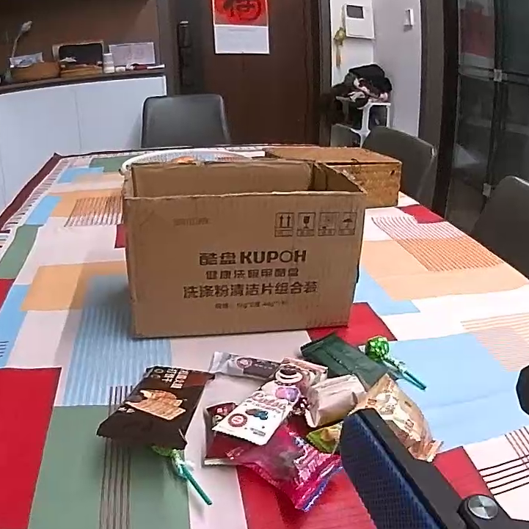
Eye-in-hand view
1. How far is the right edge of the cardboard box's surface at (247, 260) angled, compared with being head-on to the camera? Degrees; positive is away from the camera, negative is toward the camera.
11
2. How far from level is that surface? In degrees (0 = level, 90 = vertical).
89 degrees.
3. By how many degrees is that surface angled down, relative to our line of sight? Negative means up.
26
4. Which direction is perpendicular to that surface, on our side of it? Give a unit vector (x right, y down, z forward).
(0.21, 0.44, -0.87)
